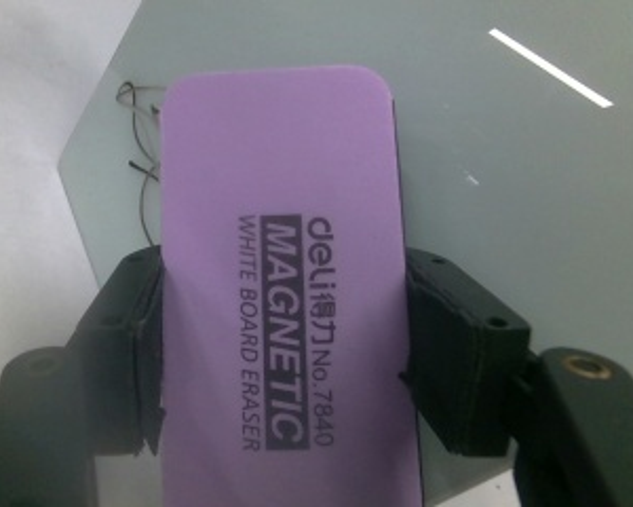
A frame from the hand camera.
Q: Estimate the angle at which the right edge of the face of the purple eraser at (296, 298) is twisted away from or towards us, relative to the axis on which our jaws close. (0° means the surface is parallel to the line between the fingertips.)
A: Towards by 4 degrees
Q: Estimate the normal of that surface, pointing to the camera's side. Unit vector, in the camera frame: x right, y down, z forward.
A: [0.11, -0.04, -0.99]
